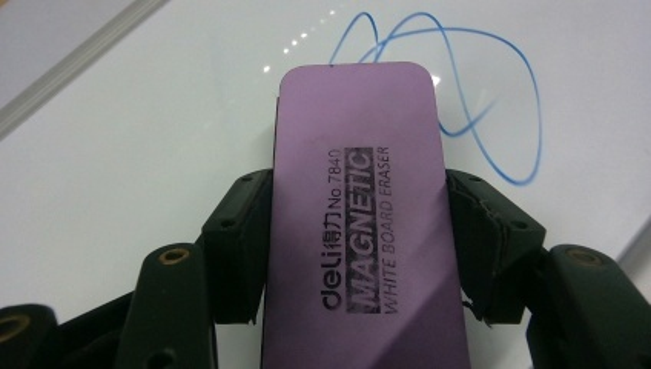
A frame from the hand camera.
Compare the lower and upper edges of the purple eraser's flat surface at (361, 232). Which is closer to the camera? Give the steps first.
Normal (right, down, forward): x=-0.04, y=-0.34, z=-0.94
Result: the lower edge
